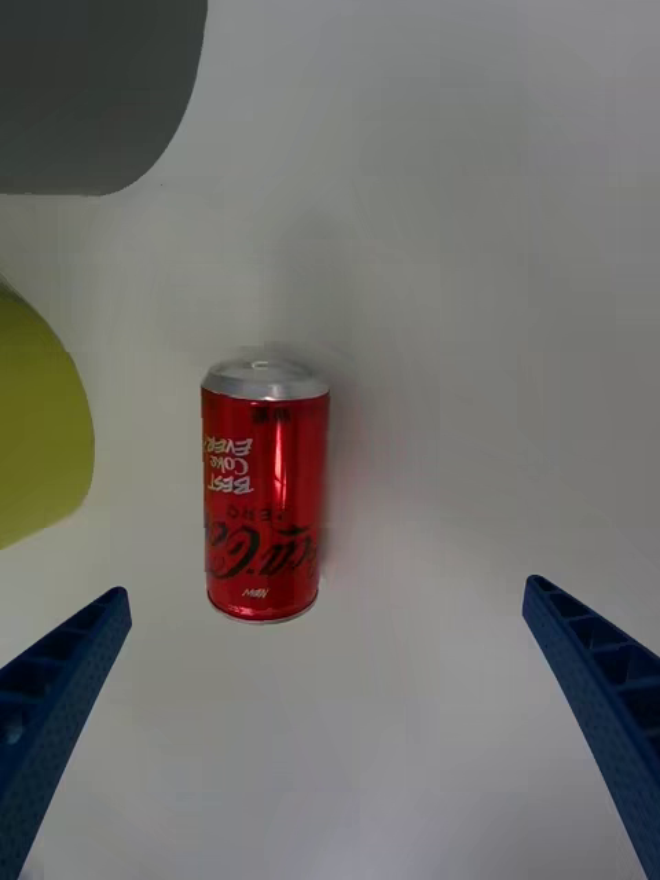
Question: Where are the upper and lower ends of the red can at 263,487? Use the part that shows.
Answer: 267,357 and 259,622

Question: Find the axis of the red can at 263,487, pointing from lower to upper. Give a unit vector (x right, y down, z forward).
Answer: [0.07, -0.95, -0.32]

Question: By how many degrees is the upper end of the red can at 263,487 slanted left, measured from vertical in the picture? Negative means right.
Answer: -2

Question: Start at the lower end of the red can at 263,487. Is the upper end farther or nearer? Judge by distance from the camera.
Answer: nearer

